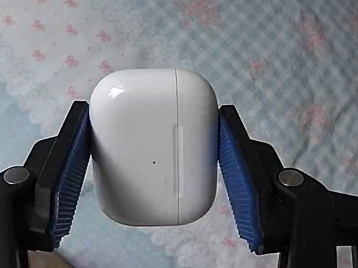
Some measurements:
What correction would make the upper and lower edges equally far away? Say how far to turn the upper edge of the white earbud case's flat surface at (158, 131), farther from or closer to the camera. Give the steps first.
Normal (right, down, forward): x=0.12, y=0.01, z=-0.99
Result: 0 degrees
